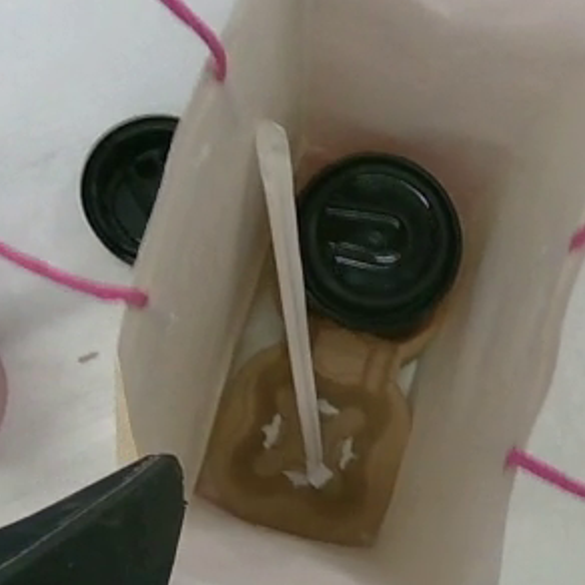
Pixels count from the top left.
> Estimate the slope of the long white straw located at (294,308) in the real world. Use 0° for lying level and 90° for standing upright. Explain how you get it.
Ends: upper (269,120); lower (318,486)
Axis, lower to upper (right, down, forward): [-0.09, -0.76, -0.65]
Up: [0.04, -0.17, -0.98]
Result: 50 degrees
